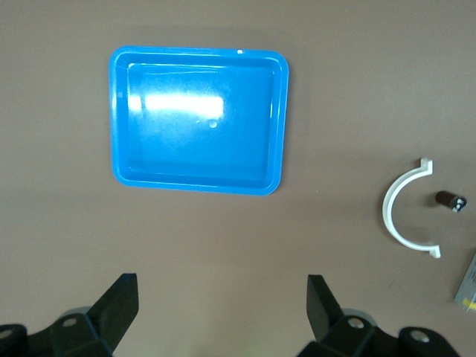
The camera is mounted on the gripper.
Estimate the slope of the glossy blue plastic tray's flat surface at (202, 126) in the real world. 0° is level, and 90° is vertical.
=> 0 degrees
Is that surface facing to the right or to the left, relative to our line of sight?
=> to the left
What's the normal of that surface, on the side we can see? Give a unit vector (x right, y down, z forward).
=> (-0.07, 0.19, -0.98)
